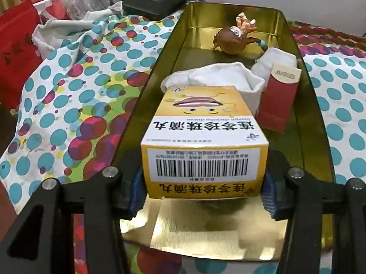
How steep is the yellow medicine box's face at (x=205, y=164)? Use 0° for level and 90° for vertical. 54°.
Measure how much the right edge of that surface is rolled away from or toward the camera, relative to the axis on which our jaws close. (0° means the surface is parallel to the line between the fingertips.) 0°.
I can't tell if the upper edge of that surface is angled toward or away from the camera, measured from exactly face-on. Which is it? Toward the camera.
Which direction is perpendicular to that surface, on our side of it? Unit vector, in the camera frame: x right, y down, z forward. (-0.07, 0.35, -0.93)
